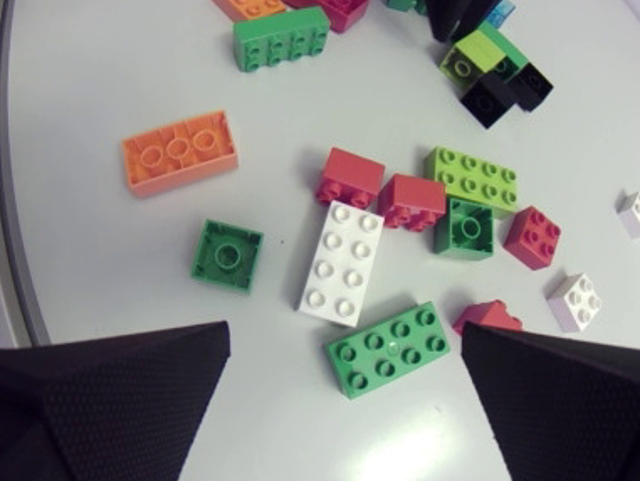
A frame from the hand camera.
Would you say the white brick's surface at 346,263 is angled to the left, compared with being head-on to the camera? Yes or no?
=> No.
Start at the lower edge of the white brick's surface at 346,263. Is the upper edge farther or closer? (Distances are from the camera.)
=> Farther.
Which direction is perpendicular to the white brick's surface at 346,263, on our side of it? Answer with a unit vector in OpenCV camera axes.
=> [0.13, -0.24, -0.96]
